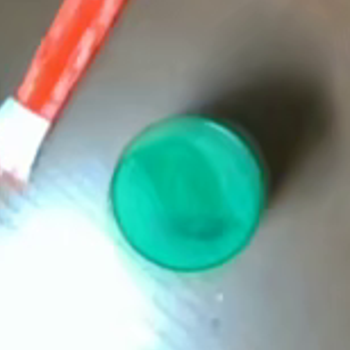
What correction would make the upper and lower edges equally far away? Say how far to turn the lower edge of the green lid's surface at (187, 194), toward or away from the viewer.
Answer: turn it toward the viewer by 5 degrees
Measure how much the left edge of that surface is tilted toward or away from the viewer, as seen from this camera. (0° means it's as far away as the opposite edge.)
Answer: away by 8 degrees
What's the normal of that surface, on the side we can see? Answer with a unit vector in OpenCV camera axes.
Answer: (-0.15, 0.05, -0.99)
